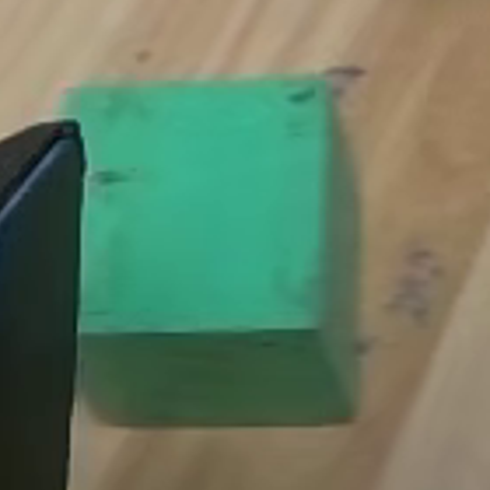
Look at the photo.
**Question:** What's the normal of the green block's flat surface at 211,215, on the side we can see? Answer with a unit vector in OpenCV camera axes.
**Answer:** [-0.17, -0.42, -0.89]

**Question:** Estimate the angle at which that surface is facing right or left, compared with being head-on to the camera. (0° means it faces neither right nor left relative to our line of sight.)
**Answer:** left by 12°

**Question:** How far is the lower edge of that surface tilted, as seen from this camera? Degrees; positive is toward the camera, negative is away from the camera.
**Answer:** 26

